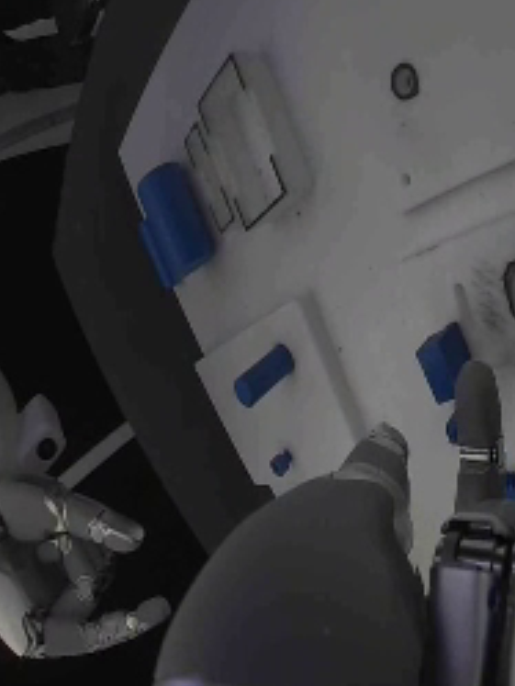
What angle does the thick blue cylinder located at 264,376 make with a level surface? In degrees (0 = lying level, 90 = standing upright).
88°
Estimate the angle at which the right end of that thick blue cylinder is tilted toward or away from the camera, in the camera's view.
34° away from the camera
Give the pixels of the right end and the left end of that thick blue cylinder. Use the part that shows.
290,354 and 238,398
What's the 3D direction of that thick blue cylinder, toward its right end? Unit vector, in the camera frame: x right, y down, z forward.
[0.71, -0.42, 0.57]
